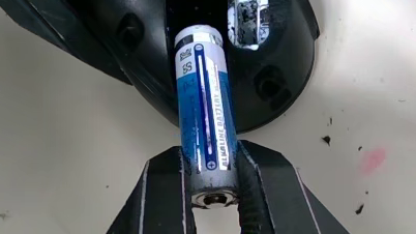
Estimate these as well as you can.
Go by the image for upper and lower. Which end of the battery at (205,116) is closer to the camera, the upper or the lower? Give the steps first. Ends: lower (213,207); upper (197,24)
Axis, upper to lower (right, down, forward): (0.08, 0.85, -0.52)
Result: The lower end.
